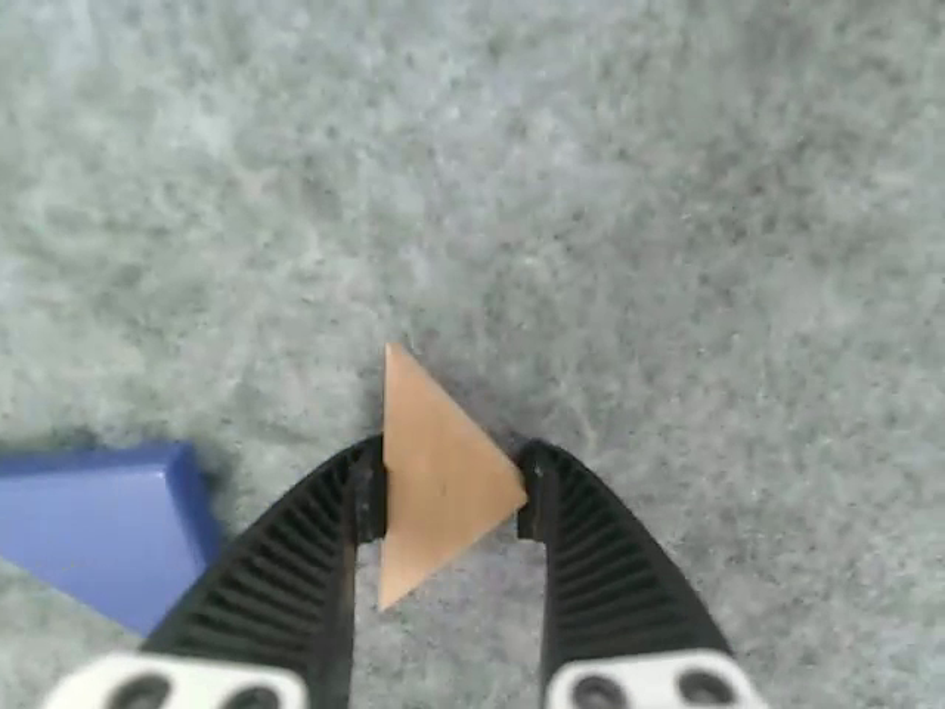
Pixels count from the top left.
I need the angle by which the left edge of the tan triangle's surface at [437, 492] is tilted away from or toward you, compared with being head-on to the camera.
5° away
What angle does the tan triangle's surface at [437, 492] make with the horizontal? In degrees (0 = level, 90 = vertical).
6°
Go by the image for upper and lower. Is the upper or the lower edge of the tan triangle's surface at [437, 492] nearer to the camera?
Upper
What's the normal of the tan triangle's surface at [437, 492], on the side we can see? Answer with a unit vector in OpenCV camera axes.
(-0.03, 0.21, -0.98)
